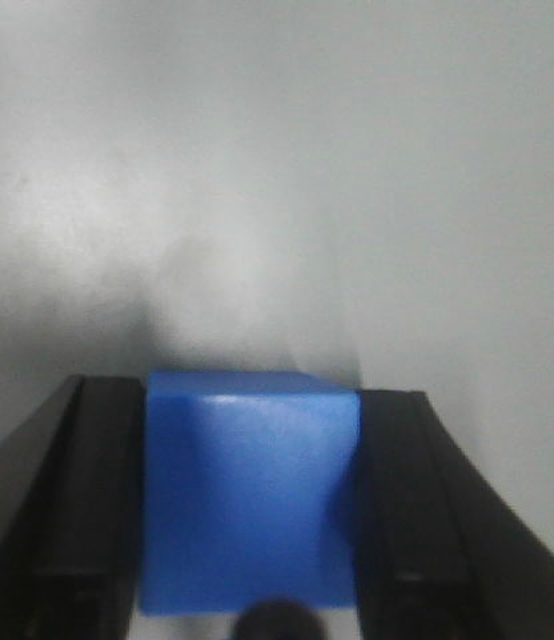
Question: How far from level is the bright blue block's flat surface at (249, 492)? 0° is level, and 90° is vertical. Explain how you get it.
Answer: Normal (right, down, forward): (0.14, 0.08, -0.99)
Up: (0.24, 0.08, -0.97)
Result: 6°

